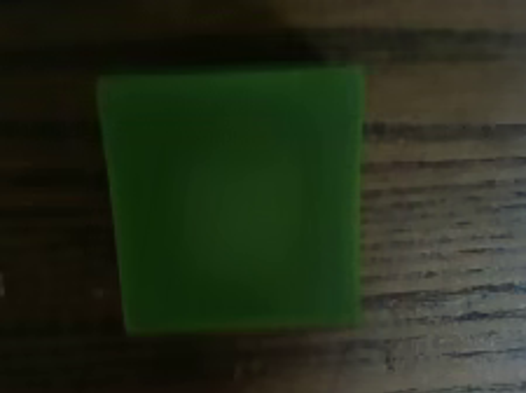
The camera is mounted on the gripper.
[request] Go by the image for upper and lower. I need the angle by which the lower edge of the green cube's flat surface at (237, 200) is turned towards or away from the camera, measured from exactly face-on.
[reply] away by 10 deg
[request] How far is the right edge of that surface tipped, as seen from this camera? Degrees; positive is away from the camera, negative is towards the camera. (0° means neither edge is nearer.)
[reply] 1
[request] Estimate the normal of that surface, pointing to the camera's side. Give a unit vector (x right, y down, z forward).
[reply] (0.04, 0.17, -0.98)
